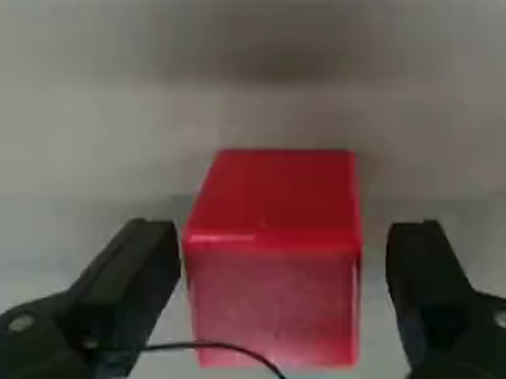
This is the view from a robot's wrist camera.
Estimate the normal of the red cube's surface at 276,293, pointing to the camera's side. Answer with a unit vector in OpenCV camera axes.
[-0.12, 0.52, -0.85]
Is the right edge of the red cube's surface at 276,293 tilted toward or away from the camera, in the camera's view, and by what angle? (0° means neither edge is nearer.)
toward by 5 deg
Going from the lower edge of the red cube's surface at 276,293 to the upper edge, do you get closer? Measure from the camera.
yes
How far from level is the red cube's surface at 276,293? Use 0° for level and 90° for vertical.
1 deg
